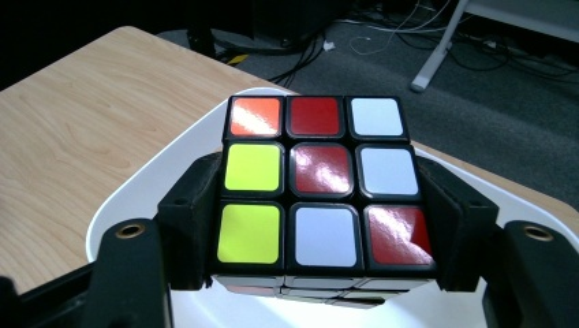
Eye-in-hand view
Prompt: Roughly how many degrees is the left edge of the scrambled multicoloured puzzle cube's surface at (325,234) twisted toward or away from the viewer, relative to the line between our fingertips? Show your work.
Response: Normal (right, down, forward): x=-0.01, y=-0.49, z=-0.87
Line between the fingertips: x=1.00, y=0.01, z=0.01
Result: Away from the viewer by 1 degree

